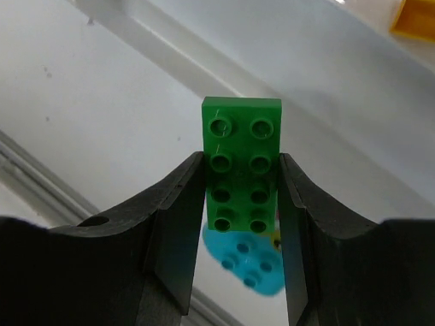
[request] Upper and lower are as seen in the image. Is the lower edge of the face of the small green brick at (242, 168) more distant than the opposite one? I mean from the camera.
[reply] Yes
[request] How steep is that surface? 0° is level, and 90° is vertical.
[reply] 15°
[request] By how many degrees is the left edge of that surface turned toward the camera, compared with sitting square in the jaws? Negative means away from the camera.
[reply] -2
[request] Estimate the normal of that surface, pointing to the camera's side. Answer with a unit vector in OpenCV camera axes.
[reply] x=-0.15, y=0.44, z=-0.89
